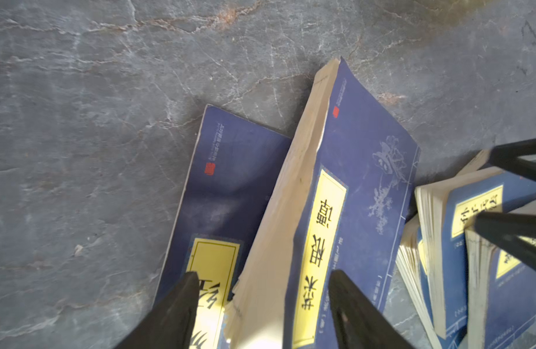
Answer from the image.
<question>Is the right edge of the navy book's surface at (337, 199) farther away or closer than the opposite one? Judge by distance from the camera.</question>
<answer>Farther away.</answer>
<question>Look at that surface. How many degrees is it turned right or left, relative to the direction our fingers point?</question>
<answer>35 deg right.</answer>
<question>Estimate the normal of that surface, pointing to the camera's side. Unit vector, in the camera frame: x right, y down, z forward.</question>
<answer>x=0.57, y=-0.01, z=-0.82</answer>
